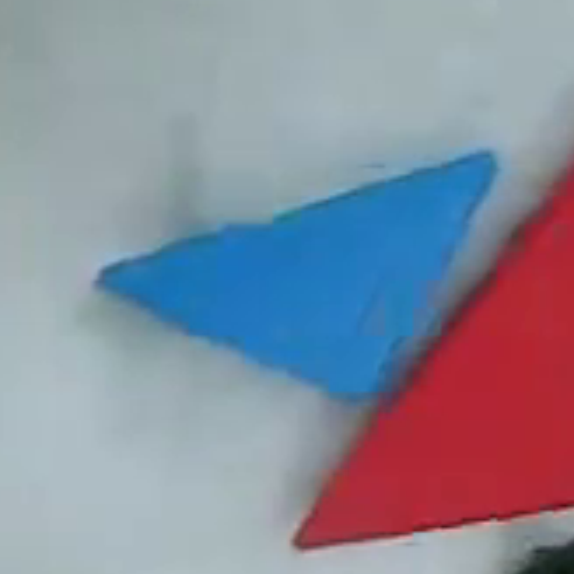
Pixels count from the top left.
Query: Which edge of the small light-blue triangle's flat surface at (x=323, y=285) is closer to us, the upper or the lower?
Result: The upper edge
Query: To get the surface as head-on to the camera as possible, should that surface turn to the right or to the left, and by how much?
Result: Turn it 7 degrees to the right
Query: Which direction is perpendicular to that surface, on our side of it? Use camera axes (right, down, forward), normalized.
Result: x=-0.13, y=0.18, z=-0.97
